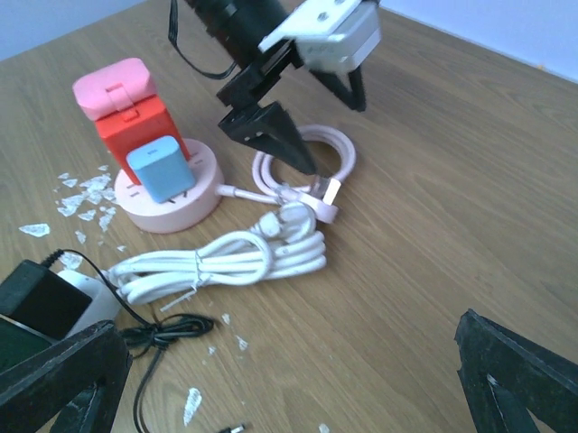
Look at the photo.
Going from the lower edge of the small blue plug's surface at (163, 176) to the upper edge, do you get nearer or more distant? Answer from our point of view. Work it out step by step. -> Normal (right, down, forward): x=0.50, y=0.60, z=-0.62
Result: Nearer.
